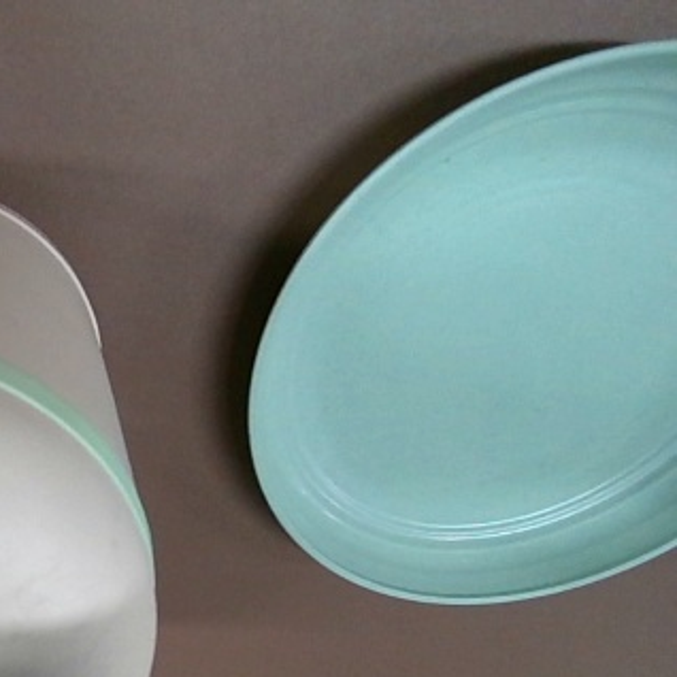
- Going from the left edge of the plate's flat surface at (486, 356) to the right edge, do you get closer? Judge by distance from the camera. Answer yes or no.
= No
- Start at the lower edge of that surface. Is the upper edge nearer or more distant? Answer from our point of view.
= Nearer
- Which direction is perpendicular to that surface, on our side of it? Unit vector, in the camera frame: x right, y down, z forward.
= (0.33, 0.39, -0.86)
